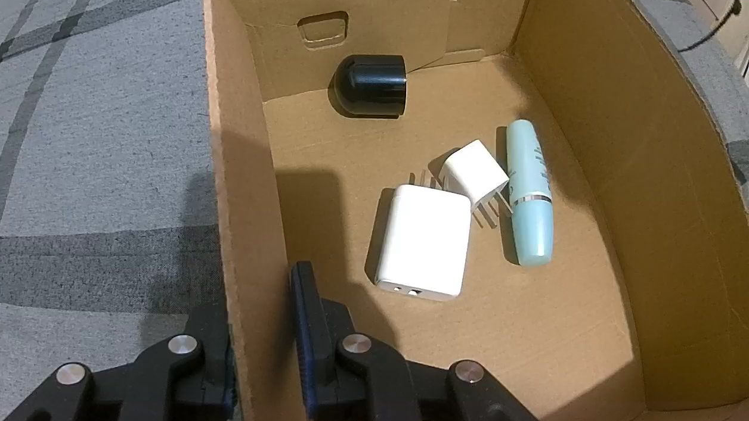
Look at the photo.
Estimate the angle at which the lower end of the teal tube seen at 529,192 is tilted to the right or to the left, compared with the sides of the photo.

right by 7°

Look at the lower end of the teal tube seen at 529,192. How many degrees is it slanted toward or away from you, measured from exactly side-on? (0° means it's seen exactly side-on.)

toward by 21°

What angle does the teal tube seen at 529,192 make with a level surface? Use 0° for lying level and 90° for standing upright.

4°

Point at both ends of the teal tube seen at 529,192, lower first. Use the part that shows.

535,265 and 517,119

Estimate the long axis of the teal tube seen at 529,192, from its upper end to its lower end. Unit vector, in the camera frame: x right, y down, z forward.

[-0.04, 0.94, -0.33]

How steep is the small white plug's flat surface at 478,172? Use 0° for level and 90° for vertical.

4°

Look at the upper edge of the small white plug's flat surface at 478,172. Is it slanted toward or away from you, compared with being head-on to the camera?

away

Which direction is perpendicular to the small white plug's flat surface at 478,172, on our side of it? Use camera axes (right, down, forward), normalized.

[0.06, -0.36, -0.93]

